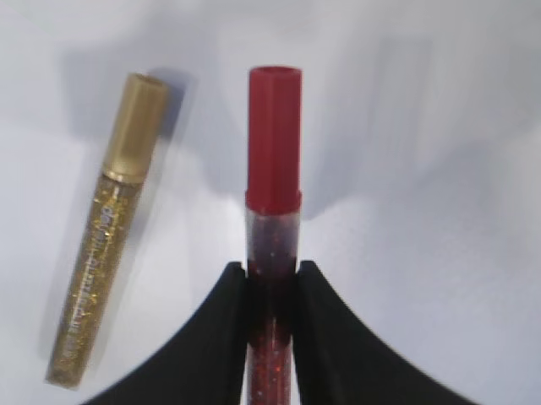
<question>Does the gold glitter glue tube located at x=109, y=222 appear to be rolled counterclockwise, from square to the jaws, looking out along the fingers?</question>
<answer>no</answer>
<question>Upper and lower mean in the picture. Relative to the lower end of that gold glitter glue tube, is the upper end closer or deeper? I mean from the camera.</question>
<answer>closer</answer>
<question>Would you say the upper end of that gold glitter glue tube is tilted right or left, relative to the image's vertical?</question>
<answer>right</answer>
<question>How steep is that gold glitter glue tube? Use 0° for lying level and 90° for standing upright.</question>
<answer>2°</answer>
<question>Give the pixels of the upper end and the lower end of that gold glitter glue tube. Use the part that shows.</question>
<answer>x=151, y=77 and x=62, y=387</answer>
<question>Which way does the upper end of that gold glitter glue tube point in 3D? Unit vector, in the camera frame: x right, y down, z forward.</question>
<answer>(0.37, -0.85, -0.38)</answer>
